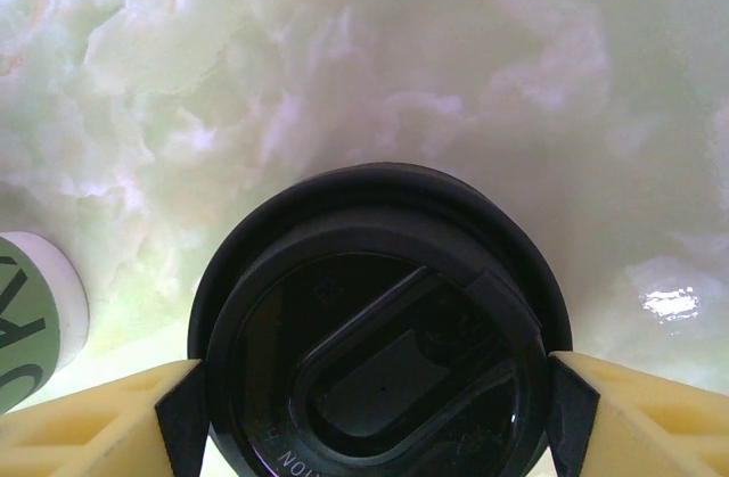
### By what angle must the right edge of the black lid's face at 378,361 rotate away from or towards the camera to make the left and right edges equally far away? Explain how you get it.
Normal (right, down, forward): [-0.11, 0.28, -0.95]
Result: turn it away from the camera by 5°

